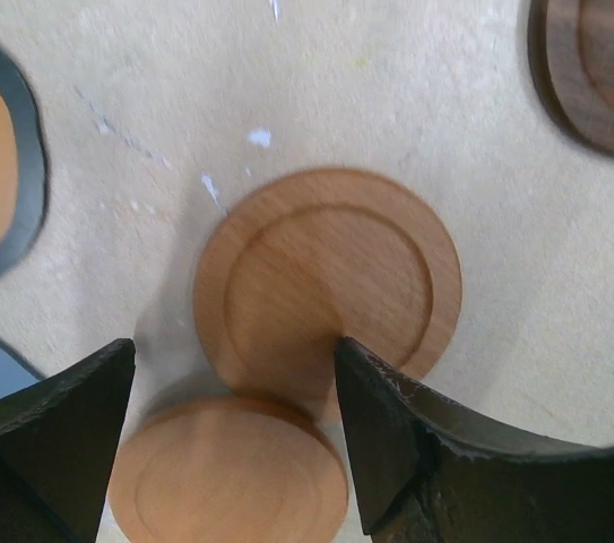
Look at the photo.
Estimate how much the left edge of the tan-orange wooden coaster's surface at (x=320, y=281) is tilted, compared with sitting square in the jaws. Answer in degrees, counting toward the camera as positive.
1

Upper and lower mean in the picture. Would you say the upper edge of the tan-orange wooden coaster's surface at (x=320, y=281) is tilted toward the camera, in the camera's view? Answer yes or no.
yes

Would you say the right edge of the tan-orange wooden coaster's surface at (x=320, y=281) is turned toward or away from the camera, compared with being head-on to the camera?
away

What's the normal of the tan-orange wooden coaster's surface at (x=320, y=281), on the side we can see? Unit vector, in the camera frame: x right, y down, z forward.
(0.13, 0.31, -0.94)

